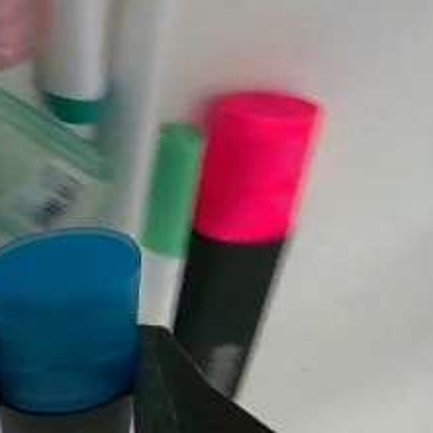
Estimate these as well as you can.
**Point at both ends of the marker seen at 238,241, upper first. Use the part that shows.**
273,91 and 203,390

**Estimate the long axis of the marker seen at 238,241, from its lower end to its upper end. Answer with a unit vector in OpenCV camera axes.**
[0.18, -0.87, -0.47]

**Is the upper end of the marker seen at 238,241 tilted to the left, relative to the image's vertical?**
Nope

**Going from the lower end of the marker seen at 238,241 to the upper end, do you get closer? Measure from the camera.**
Yep

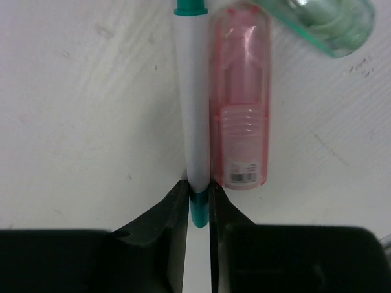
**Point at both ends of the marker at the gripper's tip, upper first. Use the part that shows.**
189,0 and 201,226

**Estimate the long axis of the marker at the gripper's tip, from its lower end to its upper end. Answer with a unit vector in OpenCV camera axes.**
[-0.05, -0.82, -0.56]

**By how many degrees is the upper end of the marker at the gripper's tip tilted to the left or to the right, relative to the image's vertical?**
3° left

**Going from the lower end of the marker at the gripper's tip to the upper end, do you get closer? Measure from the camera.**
Yep

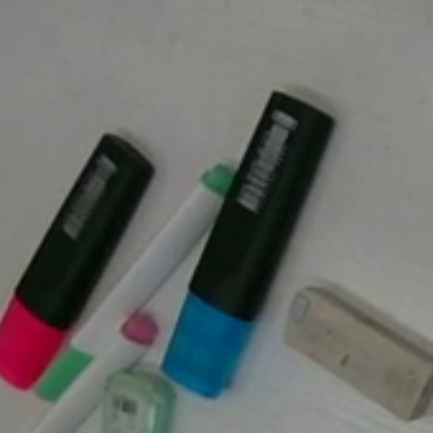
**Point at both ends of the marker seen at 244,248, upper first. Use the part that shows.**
302,102 and 189,389

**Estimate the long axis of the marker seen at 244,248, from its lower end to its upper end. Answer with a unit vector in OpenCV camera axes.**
[0.36, -0.91, -0.18]

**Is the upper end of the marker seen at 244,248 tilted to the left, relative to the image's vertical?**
Nope

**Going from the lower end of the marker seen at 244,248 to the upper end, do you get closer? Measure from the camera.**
Yep

